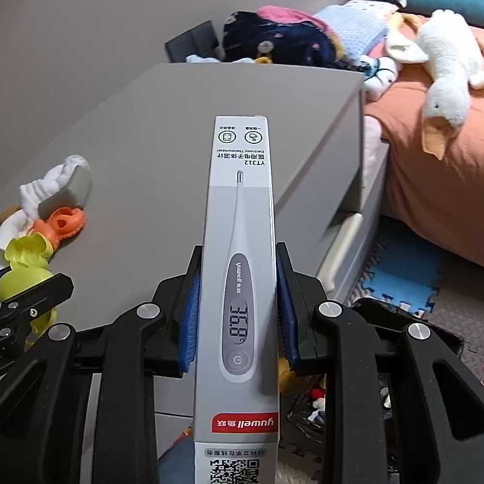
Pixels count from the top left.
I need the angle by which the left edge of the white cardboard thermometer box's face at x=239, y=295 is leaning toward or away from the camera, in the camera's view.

1 degree toward.

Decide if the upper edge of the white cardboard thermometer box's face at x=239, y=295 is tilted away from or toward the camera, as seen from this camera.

Away.

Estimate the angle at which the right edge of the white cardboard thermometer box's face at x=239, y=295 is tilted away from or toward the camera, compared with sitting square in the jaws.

1 degree away.

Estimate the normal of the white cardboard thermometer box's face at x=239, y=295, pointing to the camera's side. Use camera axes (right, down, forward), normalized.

(0.02, -0.43, -0.90)

